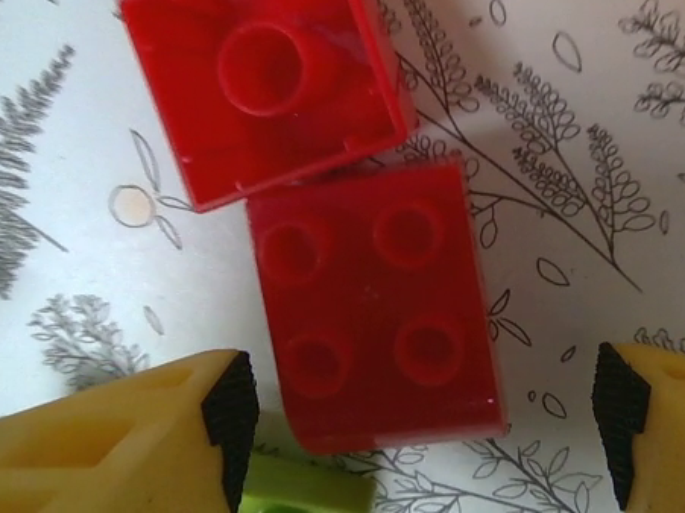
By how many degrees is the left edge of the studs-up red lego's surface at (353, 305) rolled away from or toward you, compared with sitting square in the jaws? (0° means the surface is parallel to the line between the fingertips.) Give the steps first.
Normal (right, down, forward): x=-0.20, y=0.27, z=-0.94
Line between the fingertips: x=0.99, y=-0.01, z=-0.13
Result: away from me by 5°
